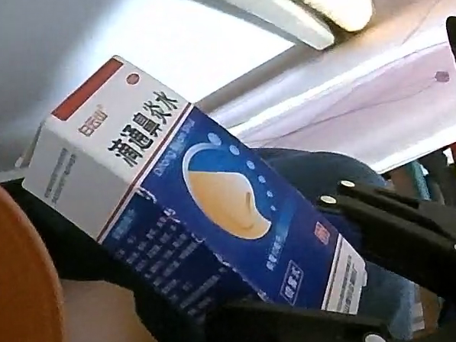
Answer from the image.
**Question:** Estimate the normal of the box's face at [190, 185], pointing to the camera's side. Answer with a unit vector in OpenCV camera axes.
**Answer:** x=0.56, y=-0.58, z=-0.59

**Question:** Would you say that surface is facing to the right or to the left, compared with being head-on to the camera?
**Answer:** To the right.

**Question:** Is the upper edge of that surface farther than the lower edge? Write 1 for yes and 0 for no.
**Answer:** 1

